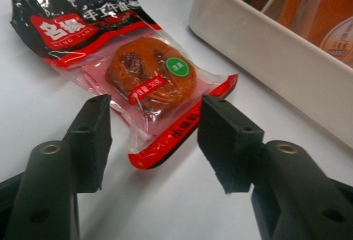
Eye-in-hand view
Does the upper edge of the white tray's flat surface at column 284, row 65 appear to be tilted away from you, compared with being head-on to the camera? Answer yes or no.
No
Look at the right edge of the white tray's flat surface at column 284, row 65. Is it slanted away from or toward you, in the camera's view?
Toward
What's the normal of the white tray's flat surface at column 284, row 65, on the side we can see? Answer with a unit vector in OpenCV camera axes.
(-0.61, 0.60, -0.51)
